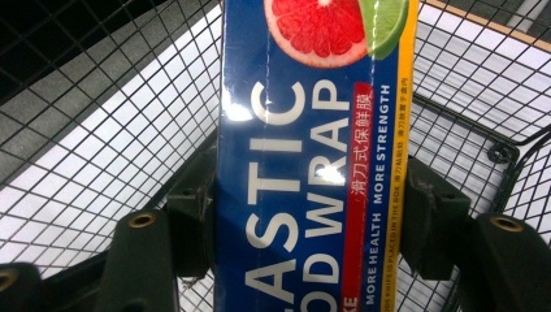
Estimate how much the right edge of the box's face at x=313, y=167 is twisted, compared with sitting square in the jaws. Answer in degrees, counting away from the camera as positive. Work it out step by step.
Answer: Normal (right, down, forward): x=-0.01, y=0.02, z=-1.00
Line between the fingertips: x=1.00, y=0.01, z=0.01
Result: -1
